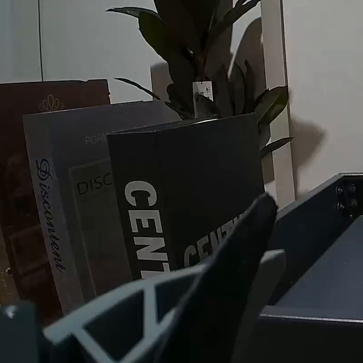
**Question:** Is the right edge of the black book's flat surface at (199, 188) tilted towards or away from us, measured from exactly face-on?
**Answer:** away from us

